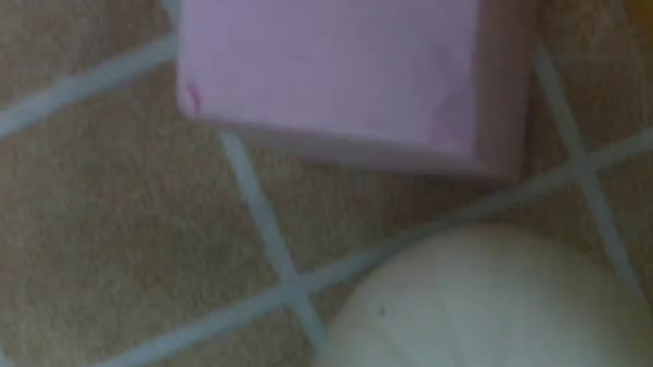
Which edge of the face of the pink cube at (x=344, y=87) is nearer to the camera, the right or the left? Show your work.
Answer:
Normal (right, down, forward): (-0.32, -0.09, -0.94)
Result: The right edge.
